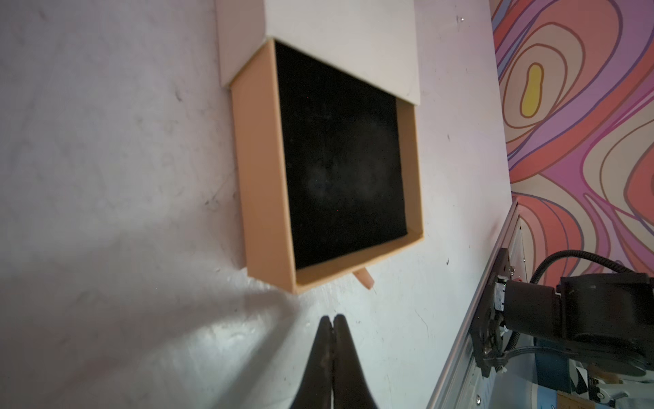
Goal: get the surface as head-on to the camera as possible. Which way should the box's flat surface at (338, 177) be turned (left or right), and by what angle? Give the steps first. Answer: Normal (right, down, forward): (0.65, -0.01, -0.76)
Result: Turn it 44 degrees left
